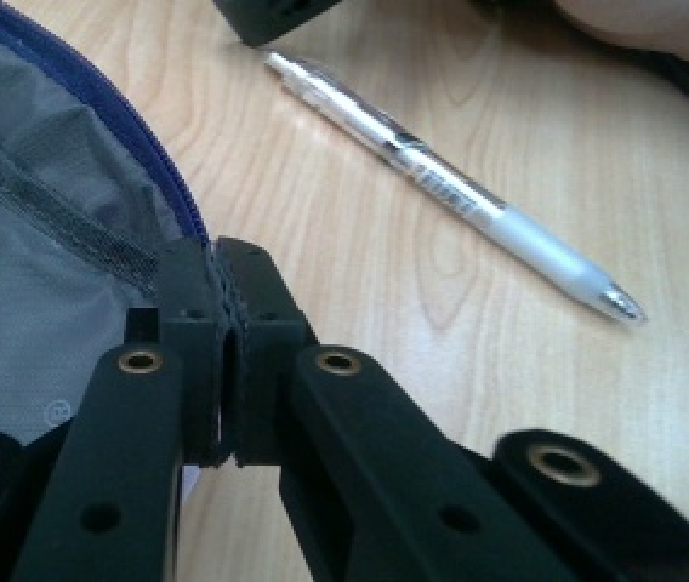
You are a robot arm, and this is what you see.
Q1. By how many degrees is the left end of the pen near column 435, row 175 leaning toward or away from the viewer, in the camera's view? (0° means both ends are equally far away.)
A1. Toward the viewer by 3°.

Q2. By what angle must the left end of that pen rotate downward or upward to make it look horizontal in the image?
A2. Turn it downward by 36°.

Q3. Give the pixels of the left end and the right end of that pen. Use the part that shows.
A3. column 264, row 50 and column 640, row 324

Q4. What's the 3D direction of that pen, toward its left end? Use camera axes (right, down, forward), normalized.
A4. (-0.76, -0.64, -0.06)

